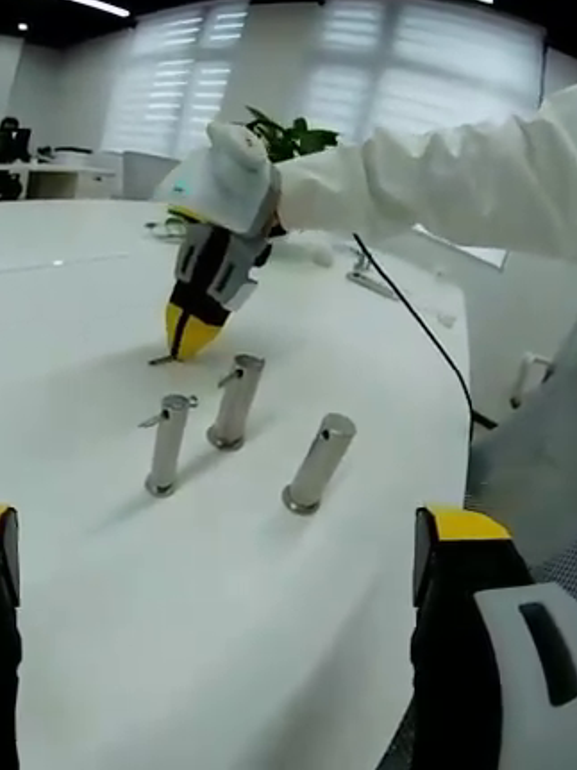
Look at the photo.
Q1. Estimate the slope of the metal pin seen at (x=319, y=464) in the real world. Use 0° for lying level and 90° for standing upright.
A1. 88°

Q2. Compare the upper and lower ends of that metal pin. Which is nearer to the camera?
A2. the upper end

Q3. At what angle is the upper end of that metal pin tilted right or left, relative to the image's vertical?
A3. 27° right

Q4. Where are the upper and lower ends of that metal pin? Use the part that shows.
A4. (x=343, y=416) and (x=294, y=511)

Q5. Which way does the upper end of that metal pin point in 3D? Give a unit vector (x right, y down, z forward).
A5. [0.29, -0.82, -0.49]

